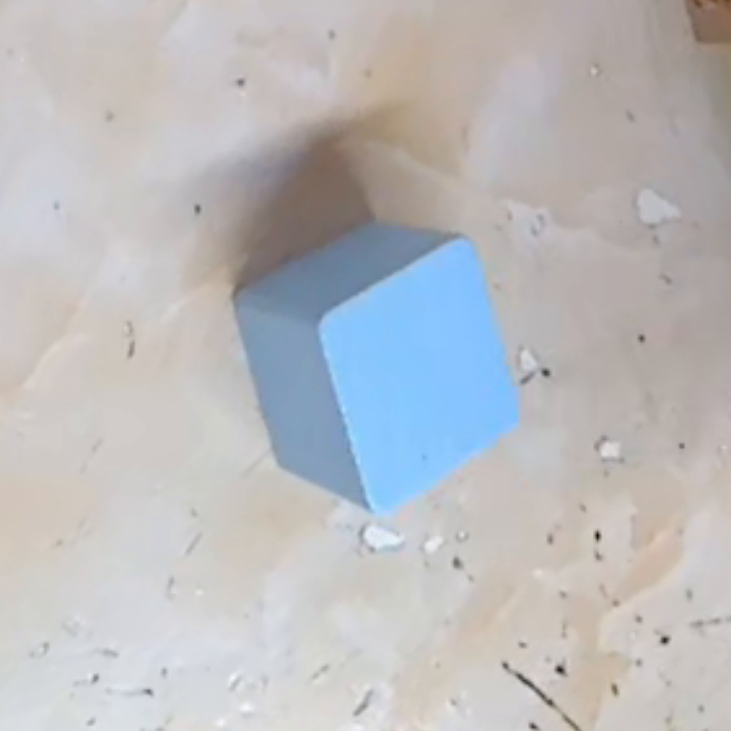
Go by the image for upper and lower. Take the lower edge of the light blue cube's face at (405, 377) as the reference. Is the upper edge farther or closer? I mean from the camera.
closer
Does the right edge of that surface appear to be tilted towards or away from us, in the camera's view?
away from us
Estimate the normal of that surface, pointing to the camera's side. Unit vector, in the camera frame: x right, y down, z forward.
x=0.51, y=0.12, z=-0.85
